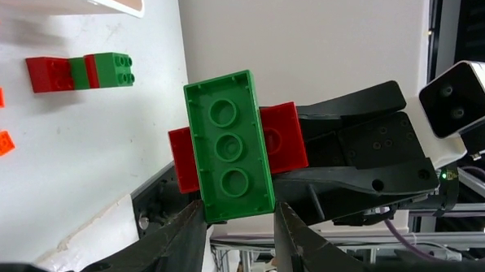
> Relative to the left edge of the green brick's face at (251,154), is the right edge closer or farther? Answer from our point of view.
Closer
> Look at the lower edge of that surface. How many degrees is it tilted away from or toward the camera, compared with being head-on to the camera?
Toward by 3°
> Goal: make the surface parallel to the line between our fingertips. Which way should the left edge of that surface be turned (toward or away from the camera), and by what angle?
Turn it toward the camera by 9°
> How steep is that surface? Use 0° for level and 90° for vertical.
88°
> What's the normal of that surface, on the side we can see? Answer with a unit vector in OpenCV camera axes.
[-0.20, -0.10, -0.97]
